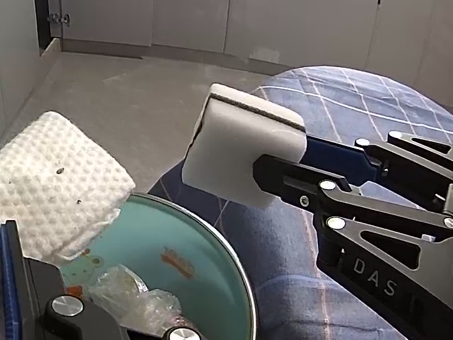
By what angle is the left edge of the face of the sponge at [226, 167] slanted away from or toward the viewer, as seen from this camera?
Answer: 6 degrees away
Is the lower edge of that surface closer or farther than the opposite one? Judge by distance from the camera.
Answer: Farther
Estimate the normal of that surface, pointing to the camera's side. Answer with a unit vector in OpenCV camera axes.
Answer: x=-0.08, y=0.71, z=-0.70
